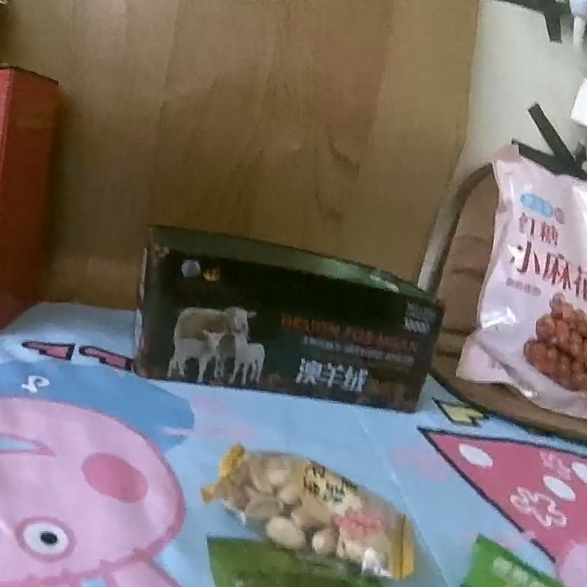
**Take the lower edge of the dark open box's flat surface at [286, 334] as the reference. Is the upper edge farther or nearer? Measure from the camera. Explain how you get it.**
Normal (right, down, forward): (0.28, 0.21, -0.94)
Result: Nearer.

